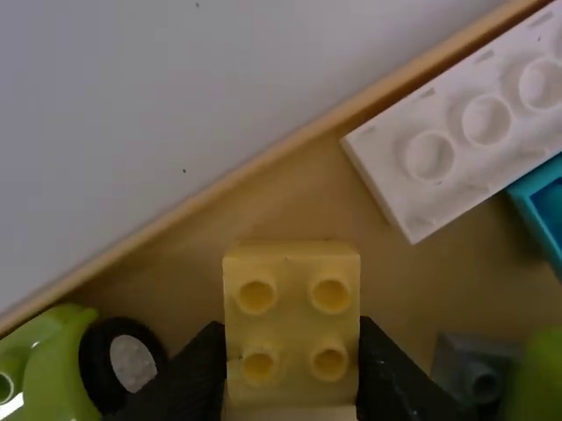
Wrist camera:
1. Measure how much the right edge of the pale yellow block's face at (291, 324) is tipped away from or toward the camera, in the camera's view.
Away by 2 deg.
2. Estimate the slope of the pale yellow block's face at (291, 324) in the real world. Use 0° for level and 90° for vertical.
2 deg.
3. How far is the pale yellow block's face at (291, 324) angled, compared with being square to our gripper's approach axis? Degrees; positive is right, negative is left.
1
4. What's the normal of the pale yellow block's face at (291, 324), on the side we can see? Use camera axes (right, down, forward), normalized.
(0.00, 0.06, -1.00)
